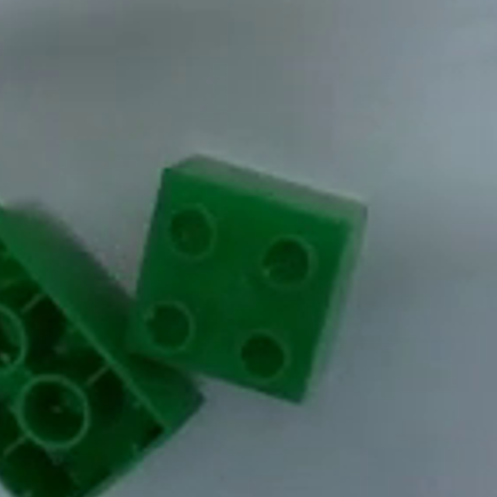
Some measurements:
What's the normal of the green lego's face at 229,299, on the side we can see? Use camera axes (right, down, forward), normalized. (-0.22, 0.19, -0.96)
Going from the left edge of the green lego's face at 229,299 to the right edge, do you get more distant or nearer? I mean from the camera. Nearer
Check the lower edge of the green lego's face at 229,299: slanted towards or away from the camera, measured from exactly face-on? Away
